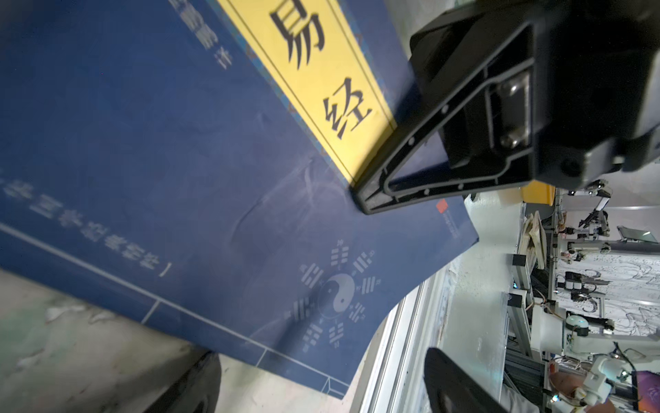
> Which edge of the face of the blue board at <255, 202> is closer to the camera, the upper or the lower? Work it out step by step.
Normal (right, down, forward): (0.48, 0.25, -0.84)
Result: the upper edge
